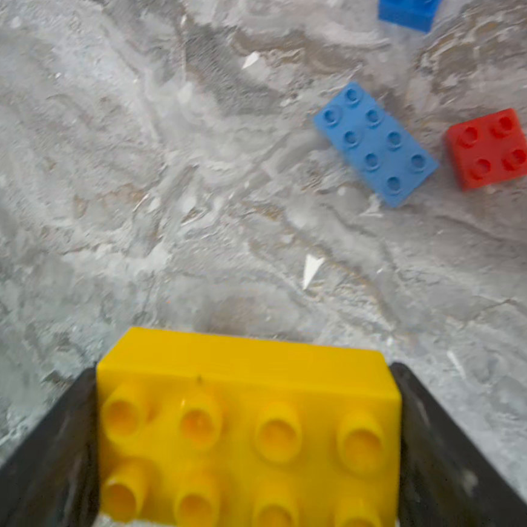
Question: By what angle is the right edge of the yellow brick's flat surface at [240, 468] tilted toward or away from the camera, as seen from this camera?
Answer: 5° toward

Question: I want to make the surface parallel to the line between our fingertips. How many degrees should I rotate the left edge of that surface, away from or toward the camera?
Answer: turn it 3° toward the camera

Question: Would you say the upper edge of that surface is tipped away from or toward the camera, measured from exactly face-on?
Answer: toward

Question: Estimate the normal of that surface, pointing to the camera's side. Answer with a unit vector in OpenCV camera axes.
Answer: [-0.02, 0.13, -0.99]

